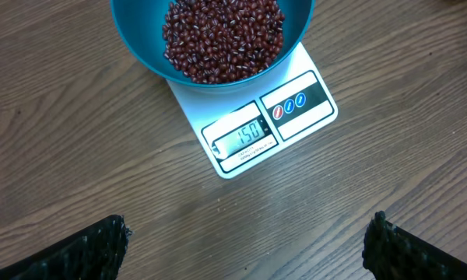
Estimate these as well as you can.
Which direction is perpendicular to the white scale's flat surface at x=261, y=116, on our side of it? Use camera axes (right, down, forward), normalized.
x=-0.01, y=-0.02, z=-1.00
